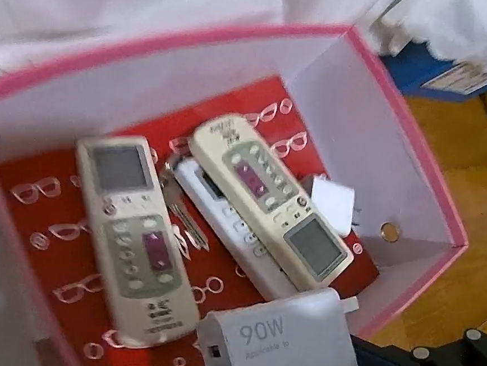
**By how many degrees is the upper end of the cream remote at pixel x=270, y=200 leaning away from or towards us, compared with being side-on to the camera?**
away by 6°

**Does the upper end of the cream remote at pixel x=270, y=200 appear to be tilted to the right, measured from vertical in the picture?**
no

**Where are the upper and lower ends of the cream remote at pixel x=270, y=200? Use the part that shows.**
x=207, y=120 and x=331, y=282

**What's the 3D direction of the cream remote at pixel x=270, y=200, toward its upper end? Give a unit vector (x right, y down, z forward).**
[-0.60, -0.78, 0.17]

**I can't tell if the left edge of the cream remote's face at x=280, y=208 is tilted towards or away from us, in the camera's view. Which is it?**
towards

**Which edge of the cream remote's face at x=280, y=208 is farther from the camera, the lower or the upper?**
upper

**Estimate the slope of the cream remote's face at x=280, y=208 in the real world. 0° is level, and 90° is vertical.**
8°

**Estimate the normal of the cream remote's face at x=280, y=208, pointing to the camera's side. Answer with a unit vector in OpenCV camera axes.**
[0.42, -0.48, -0.77]

